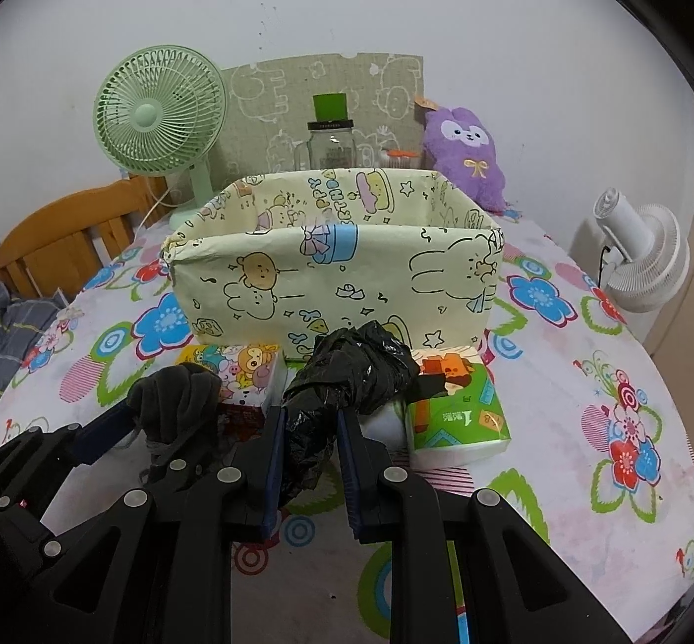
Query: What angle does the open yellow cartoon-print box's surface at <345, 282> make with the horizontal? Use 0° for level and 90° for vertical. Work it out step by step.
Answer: Normal (right, down, forward): x=0.01, y=0.65, z=-0.76
Up: x=-0.03, y=-0.77, z=-0.64
Result: 90°.
